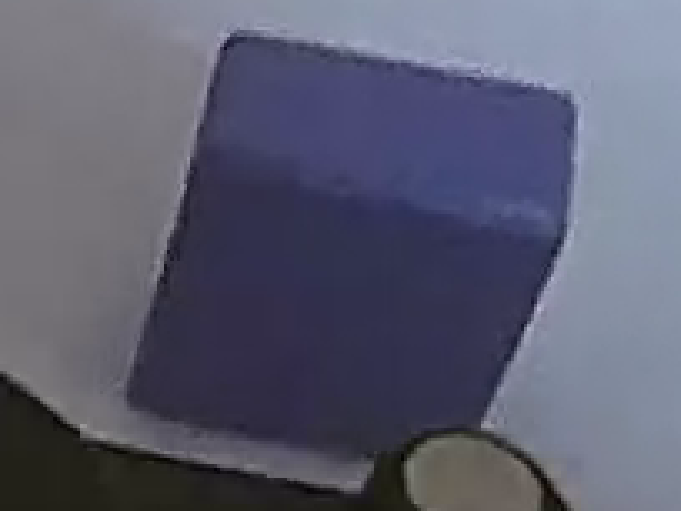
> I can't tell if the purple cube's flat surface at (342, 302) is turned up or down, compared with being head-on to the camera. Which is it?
Down
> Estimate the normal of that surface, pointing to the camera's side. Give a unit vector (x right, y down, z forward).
(-0.11, 0.71, -0.70)
